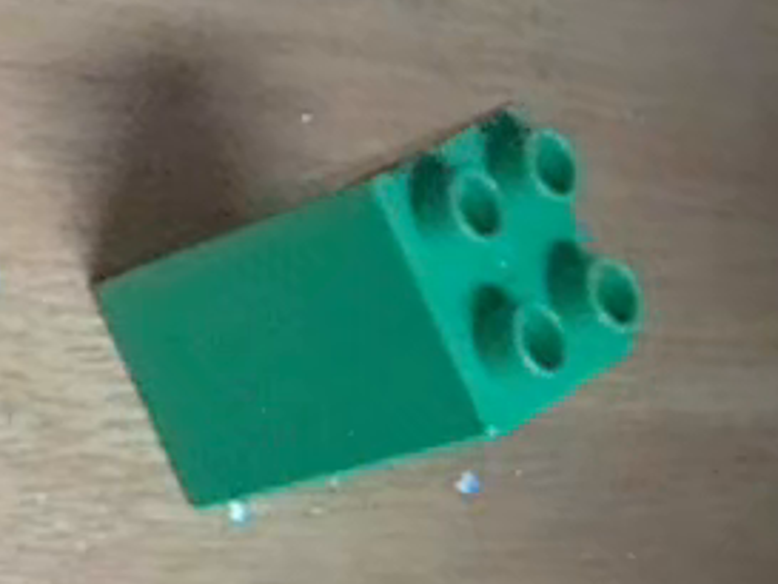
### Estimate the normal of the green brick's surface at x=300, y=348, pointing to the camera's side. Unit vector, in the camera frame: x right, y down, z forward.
[-0.45, 0.26, -0.85]

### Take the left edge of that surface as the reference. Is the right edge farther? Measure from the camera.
Nope.

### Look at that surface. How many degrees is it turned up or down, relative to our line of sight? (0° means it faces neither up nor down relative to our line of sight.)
18 degrees down.

